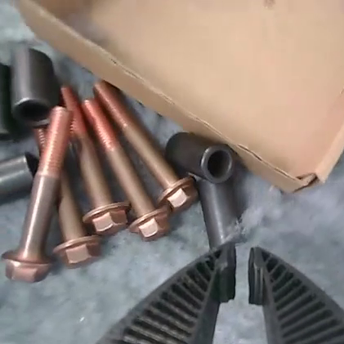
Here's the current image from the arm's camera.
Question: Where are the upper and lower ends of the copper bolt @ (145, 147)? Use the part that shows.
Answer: (98, 81) and (188, 206)

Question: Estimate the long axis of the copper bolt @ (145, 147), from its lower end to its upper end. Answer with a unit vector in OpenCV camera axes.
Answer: [-0.53, -0.77, 0.36]

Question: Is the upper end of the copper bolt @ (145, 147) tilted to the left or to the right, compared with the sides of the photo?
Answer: Left

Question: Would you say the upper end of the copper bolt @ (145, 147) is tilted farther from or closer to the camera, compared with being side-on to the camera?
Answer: Farther

